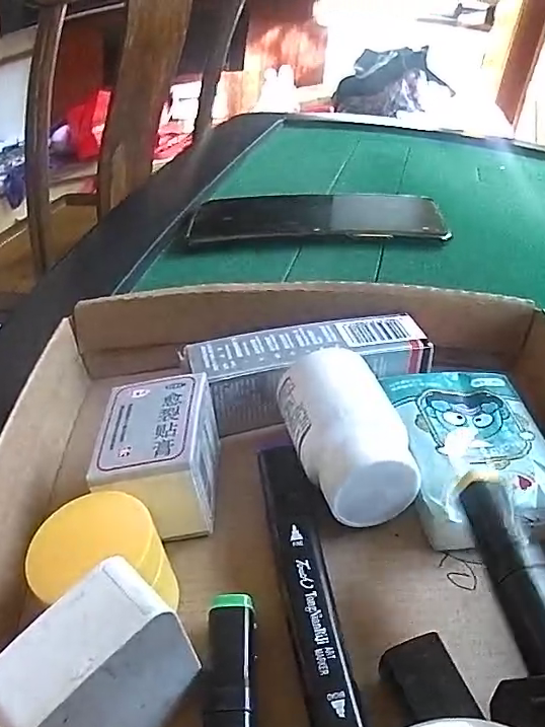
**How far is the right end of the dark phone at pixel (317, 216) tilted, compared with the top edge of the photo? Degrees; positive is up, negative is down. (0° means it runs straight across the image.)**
2

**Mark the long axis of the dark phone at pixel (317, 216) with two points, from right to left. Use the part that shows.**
(451, 219) and (184, 227)

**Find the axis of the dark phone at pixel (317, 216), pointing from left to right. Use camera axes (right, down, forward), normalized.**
[1.00, -0.06, 0.03]

